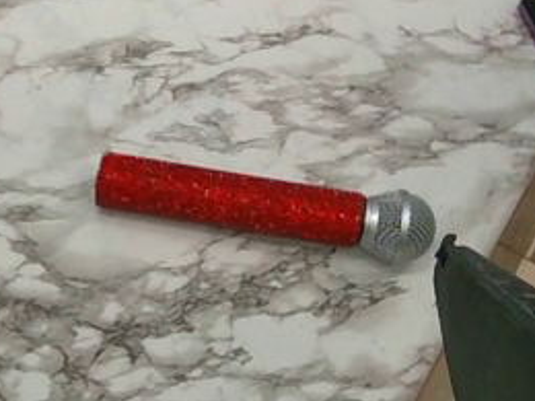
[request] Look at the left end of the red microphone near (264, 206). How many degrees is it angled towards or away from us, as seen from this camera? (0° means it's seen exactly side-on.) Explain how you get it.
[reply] Ends: left (97, 177); right (434, 235)
Axis, right to left (right, down, forward): x=-0.99, y=-0.17, z=-0.01
Result: 0 deg
